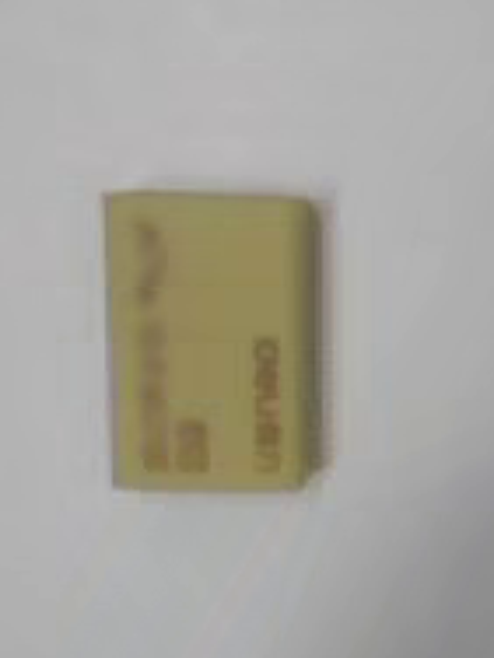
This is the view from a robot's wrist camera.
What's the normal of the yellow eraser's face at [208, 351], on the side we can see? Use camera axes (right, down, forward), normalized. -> [-0.15, 0.09, -0.98]
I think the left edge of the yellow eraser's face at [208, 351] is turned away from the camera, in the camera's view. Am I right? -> Yep.
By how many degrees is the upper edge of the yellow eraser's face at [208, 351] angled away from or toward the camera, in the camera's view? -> Toward by 6°.
